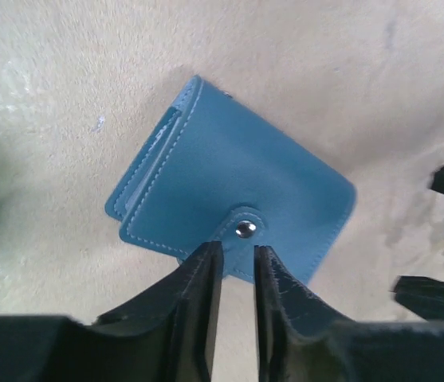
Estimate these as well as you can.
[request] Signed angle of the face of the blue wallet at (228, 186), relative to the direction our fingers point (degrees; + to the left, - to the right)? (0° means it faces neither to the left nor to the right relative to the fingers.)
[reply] -24
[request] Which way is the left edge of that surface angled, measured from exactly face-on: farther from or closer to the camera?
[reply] Closer
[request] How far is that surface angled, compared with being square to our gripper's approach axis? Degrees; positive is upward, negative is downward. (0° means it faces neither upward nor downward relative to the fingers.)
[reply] 30
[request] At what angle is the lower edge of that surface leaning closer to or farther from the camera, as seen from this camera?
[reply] 17 degrees farther
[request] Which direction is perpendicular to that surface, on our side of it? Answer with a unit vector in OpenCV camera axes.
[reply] [0.28, 0.29, -0.92]
